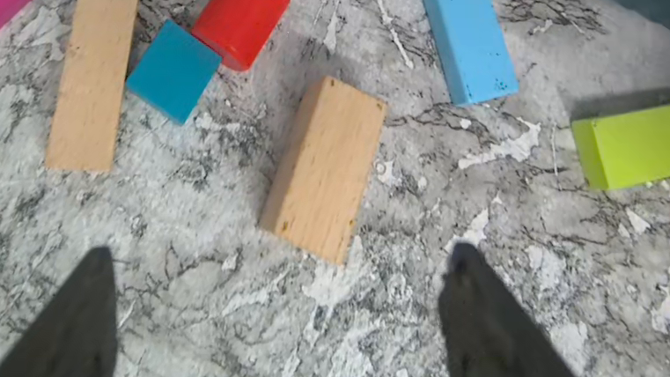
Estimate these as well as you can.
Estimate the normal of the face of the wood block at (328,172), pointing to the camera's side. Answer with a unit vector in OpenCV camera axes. (0.32, 0.00, -0.95)
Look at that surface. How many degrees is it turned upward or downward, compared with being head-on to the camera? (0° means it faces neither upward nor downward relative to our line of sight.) 1° upward
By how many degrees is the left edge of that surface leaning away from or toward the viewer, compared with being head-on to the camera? 18° toward the viewer
